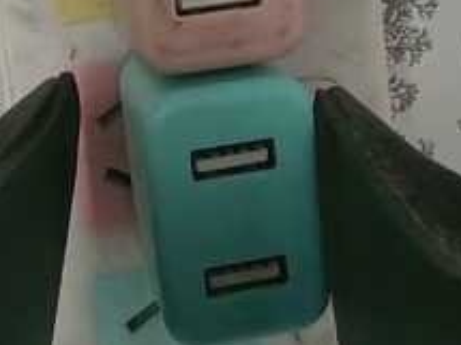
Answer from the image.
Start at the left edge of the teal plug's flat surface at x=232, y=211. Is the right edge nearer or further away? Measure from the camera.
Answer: further away
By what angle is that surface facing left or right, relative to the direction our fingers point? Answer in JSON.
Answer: {"direction": "right", "degrees": 13}
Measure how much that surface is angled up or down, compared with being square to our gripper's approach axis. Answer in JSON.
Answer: {"direction": "up", "degrees": 44}
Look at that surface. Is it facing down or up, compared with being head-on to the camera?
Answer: down
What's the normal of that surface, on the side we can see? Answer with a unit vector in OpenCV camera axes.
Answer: (0.18, 0.30, -0.94)
